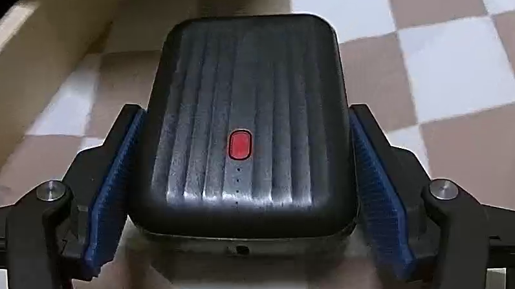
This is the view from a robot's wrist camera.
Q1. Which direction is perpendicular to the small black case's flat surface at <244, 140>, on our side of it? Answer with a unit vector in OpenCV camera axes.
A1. [-0.05, -0.46, -0.89]

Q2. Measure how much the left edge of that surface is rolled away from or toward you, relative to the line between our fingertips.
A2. 4° away

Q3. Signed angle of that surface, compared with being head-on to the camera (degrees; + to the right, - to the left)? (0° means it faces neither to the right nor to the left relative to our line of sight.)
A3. -5

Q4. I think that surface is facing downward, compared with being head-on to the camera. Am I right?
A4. no

